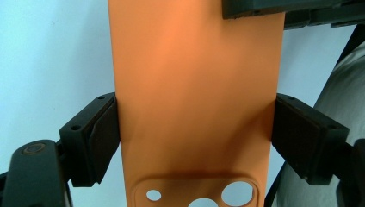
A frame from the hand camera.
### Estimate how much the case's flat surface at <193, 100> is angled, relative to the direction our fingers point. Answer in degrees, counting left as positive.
-3

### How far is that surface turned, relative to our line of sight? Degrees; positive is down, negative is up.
14

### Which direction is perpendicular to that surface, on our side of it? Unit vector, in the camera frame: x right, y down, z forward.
[0.05, 0.26, -0.96]

